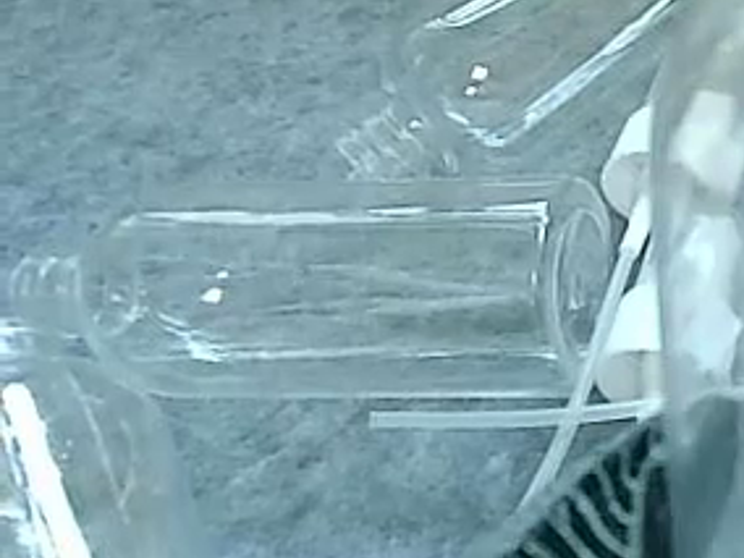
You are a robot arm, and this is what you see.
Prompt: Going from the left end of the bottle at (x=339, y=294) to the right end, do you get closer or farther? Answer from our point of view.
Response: closer

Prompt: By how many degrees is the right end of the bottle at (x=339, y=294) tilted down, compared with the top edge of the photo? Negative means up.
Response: -2

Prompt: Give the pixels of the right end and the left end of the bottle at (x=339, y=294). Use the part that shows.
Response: (x=612, y=284) and (x=14, y=305)

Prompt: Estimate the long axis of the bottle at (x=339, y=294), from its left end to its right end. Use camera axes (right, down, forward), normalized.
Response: (0.89, -0.02, -0.46)

